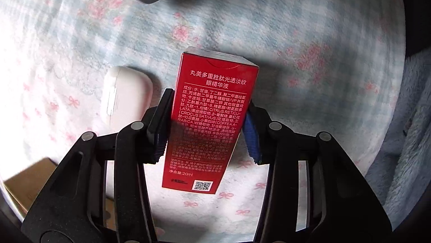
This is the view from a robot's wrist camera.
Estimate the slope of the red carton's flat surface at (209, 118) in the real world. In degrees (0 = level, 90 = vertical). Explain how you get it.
Normal (right, down, forward): x=0.10, y=0.50, z=-0.86
Up: x=0.08, y=0.36, z=-0.93
Result: 9 degrees.
